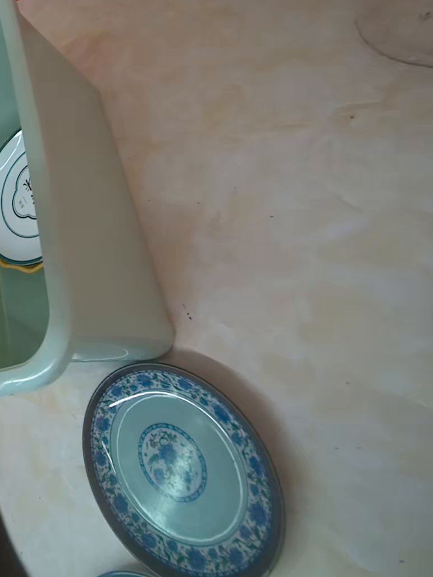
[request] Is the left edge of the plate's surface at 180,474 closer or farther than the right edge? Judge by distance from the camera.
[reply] farther
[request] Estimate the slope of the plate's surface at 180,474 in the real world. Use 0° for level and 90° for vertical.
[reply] 1 degree
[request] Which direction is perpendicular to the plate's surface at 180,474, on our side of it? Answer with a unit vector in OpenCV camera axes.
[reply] [-0.33, -0.11, -0.94]
